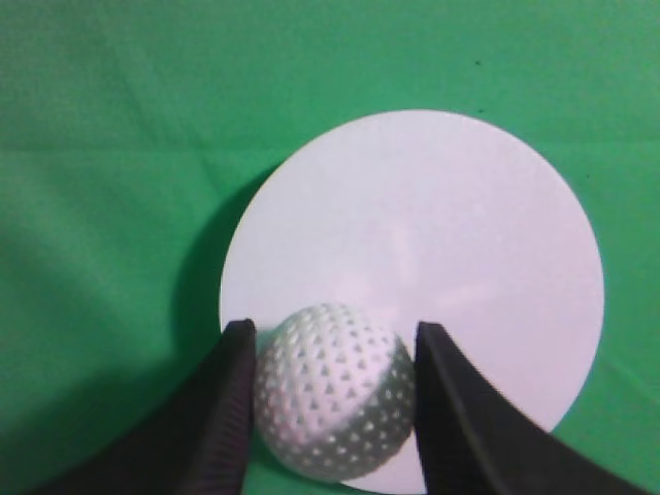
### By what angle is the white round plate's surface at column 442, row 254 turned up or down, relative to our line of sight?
Down by 7°

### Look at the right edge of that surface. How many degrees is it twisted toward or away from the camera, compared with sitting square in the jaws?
0°

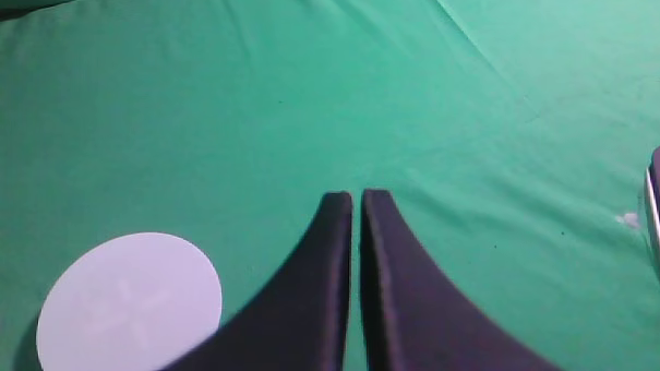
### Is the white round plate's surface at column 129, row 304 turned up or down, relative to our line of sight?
Up

